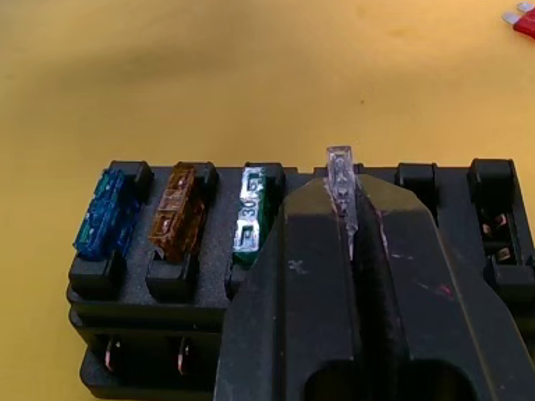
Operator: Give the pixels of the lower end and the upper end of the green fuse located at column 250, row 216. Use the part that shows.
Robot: column 243, row 267 and column 257, row 167
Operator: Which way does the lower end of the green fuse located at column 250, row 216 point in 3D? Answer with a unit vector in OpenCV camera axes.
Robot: x=-0.09, y=0.78, z=-0.62
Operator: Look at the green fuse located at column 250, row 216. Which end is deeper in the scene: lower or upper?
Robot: upper
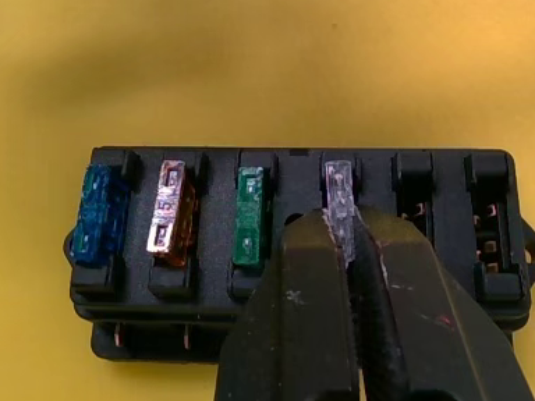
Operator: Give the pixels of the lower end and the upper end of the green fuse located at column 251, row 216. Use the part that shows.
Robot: column 248, row 266 and column 253, row 167
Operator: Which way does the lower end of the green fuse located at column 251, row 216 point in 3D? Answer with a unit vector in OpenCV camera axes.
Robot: x=-0.04, y=0.93, z=-0.37
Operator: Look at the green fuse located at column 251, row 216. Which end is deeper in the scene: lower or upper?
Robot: upper
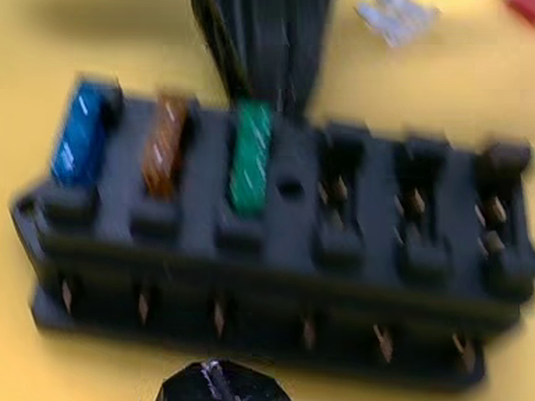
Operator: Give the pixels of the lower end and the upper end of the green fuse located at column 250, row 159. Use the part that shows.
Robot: column 244, row 214 and column 257, row 102
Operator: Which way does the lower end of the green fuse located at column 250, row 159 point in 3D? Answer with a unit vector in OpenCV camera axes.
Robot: x=-0.06, y=0.79, z=-0.61
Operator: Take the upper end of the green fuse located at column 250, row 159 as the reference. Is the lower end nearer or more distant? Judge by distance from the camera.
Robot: nearer
